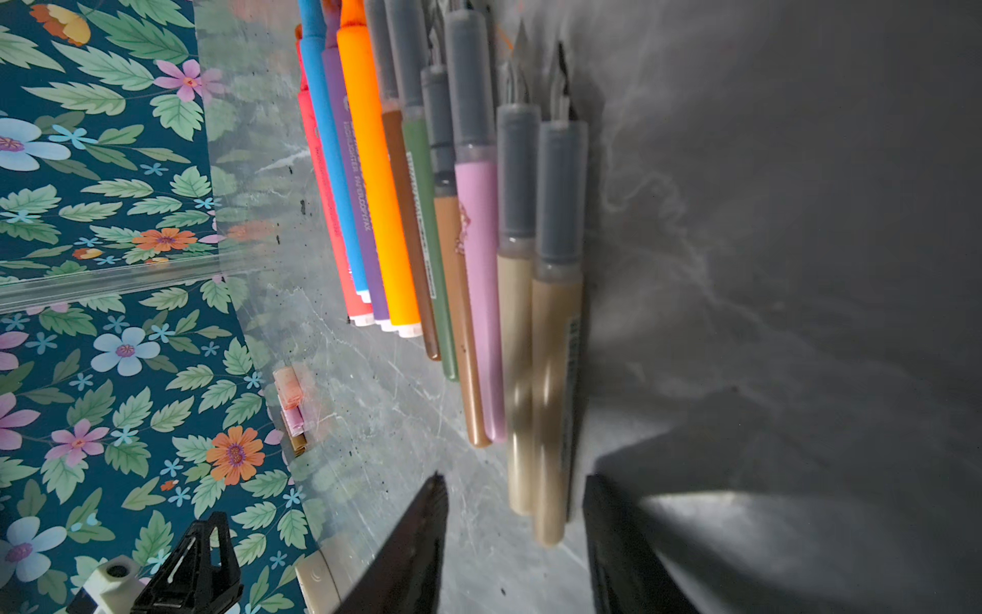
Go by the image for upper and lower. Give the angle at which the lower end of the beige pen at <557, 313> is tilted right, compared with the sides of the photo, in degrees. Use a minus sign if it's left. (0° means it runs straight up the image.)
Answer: -1
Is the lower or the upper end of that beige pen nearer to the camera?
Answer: The upper end
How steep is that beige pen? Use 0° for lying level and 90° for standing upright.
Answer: 1 degree
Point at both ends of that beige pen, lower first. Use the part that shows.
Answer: <551, 546> and <563, 91>
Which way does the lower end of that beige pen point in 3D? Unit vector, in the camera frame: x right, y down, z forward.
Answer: (0.03, 0.94, 0.34)
